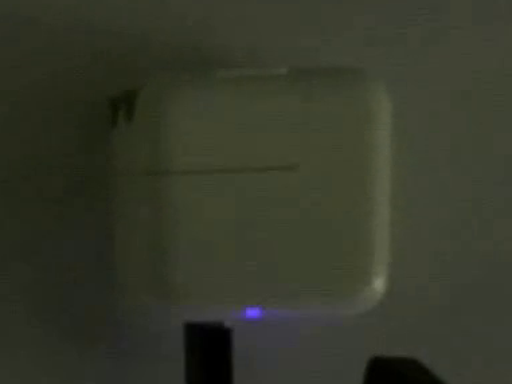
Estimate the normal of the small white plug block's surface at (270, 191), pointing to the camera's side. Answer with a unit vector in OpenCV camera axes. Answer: (0.30, -0.01, -0.95)
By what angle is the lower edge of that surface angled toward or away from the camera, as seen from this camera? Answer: 0°.
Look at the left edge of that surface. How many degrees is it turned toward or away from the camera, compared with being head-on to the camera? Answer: 18° toward.
